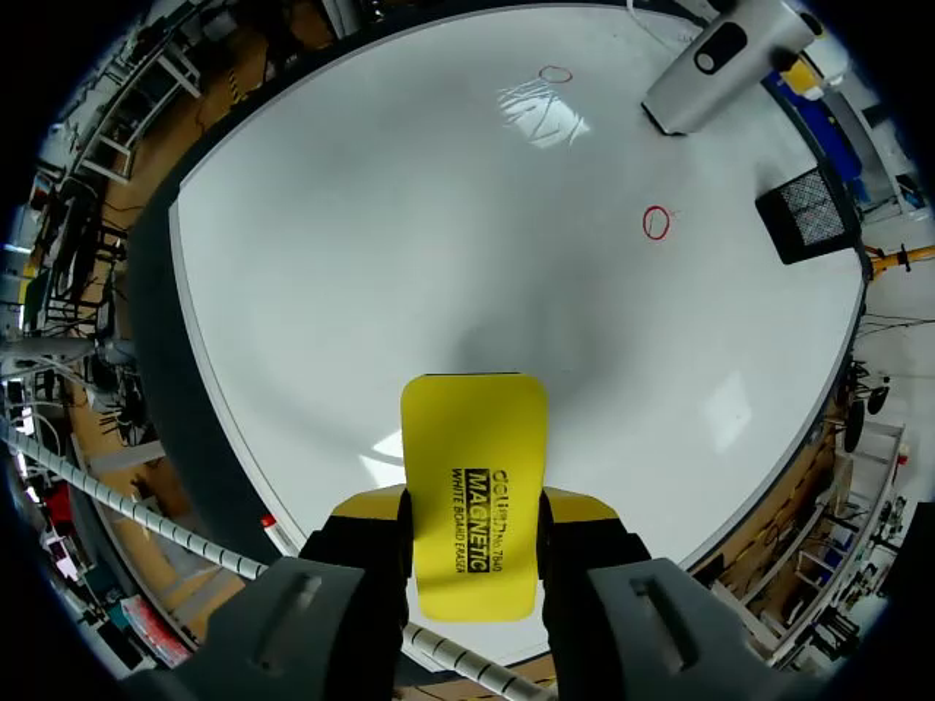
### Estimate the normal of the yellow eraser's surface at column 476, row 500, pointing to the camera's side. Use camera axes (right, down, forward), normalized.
[-0.03, -0.07, -1.00]

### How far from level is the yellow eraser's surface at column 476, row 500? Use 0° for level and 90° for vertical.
3 degrees

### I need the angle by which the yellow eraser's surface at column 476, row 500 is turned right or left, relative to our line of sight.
0 degrees

